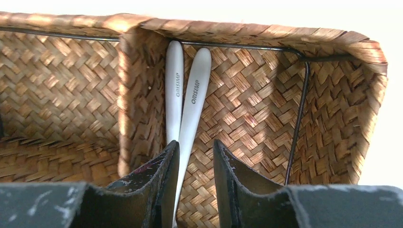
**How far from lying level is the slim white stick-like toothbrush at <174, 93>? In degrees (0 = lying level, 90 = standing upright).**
2°

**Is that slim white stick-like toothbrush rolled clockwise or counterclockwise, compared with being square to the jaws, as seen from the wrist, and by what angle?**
3° clockwise

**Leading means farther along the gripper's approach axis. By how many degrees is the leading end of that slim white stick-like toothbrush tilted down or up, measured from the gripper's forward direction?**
53° up

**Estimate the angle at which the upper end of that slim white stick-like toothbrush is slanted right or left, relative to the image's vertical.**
2° right

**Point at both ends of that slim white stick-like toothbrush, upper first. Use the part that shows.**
<175, 41> and <172, 143>

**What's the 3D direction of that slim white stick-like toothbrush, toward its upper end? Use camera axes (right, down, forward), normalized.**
x=0.05, y=-0.98, z=-0.21

